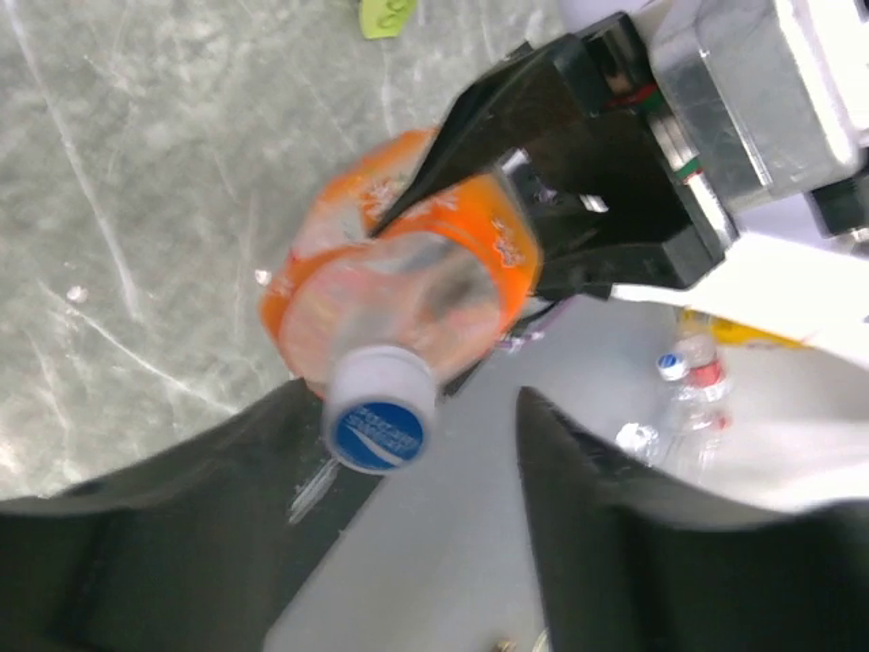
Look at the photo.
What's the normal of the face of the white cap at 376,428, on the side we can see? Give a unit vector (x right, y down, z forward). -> [0.07, 0.46, -0.88]
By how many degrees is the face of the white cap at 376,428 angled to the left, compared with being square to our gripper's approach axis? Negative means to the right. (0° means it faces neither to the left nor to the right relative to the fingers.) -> -5
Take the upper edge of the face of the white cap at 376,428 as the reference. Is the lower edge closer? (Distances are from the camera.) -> No
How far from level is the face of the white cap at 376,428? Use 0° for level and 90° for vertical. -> 42 degrees
